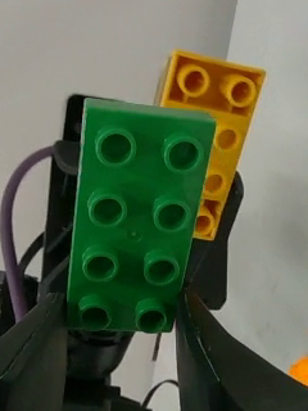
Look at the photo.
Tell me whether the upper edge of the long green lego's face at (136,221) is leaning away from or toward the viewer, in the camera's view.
toward

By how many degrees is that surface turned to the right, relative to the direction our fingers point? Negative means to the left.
-2

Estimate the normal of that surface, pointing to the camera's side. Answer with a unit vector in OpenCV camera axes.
x=0.00, y=0.36, z=-0.93

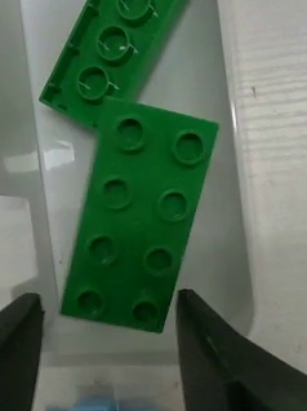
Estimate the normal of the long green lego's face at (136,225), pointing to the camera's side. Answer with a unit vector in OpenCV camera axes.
x=-0.04, y=0.04, z=-1.00

